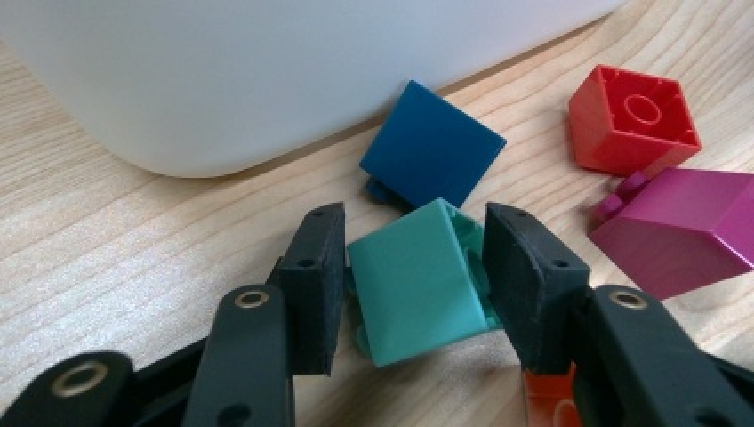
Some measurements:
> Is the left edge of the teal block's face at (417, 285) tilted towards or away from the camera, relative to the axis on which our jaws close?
Away.
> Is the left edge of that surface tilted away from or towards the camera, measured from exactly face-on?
Away.
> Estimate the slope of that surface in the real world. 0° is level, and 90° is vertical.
39°.
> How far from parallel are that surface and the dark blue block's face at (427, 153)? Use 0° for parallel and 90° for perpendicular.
26°.
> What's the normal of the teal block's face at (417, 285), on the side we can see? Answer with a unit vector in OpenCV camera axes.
x=-0.50, y=-0.26, z=-0.83
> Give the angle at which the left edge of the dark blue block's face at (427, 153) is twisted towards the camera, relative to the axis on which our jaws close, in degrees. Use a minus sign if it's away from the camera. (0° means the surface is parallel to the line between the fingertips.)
-16
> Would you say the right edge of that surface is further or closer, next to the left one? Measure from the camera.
Closer.
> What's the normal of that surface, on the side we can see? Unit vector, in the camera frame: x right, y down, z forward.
x=-0.28, y=0.12, z=-0.95
